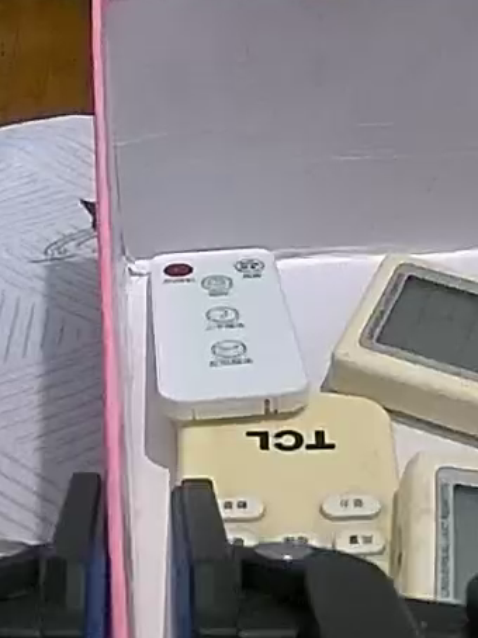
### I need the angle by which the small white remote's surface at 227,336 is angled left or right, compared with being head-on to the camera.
Left by 1°.

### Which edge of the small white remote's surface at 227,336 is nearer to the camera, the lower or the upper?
The lower edge.

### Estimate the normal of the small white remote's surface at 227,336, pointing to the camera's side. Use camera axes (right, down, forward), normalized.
[0.00, -0.87, -0.50]

